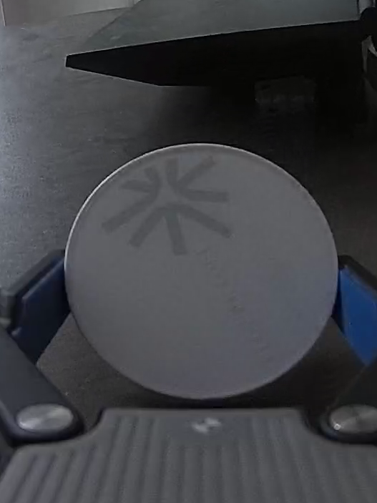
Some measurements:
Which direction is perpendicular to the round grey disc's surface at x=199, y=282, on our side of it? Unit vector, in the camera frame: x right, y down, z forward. x=-0.10, y=-0.10, z=-0.99
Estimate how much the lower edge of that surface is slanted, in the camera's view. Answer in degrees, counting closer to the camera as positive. 3
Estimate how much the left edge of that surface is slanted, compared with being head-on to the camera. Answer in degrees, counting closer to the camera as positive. -5
